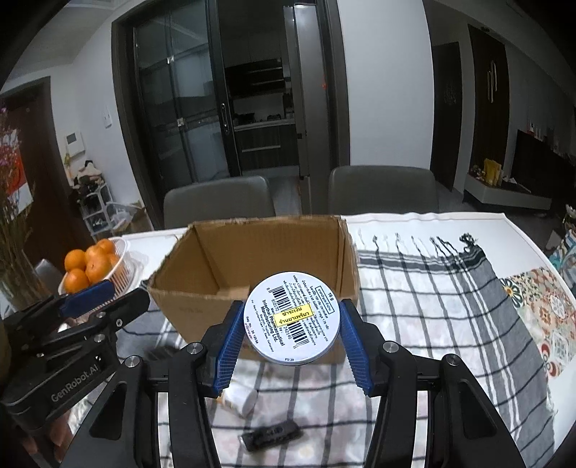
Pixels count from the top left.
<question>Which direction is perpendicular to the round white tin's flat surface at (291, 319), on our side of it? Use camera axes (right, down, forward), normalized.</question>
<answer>[-0.04, -0.58, -0.81]</answer>
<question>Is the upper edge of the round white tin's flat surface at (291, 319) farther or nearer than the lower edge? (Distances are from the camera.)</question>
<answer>Farther</answer>
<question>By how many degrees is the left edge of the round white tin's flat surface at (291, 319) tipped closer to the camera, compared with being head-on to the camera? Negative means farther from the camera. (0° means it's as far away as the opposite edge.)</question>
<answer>-2</answer>
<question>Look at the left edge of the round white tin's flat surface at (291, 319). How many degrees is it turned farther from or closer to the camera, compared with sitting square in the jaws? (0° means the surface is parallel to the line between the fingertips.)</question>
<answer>Farther from the camera by 2 deg</answer>
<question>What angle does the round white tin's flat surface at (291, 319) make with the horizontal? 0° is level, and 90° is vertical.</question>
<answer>22 deg</answer>
